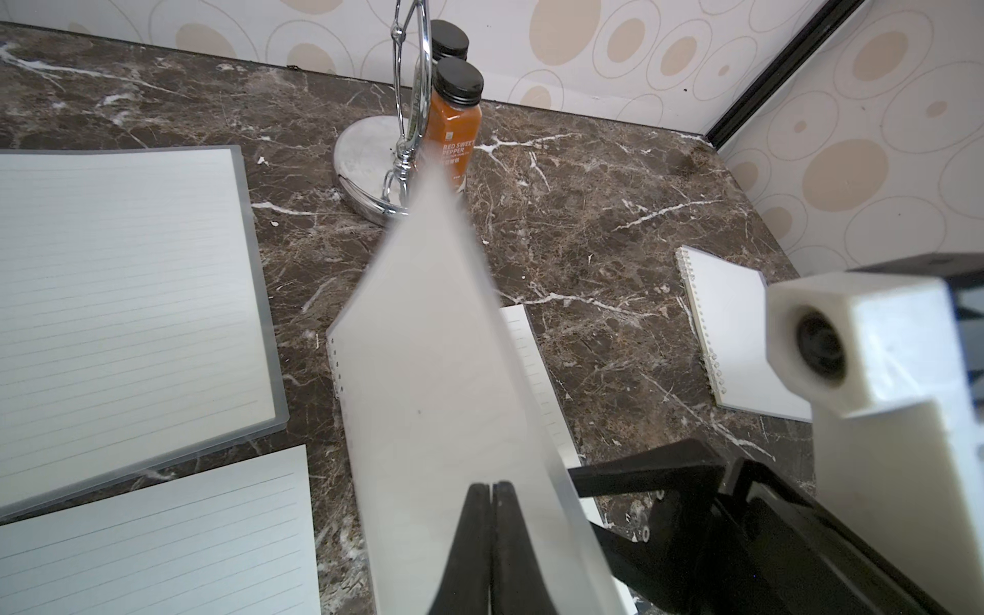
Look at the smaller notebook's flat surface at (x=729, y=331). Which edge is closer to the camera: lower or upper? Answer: Lower
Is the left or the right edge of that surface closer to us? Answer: Left
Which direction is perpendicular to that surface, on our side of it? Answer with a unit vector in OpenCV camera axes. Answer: (0.33, -0.45, -0.83)
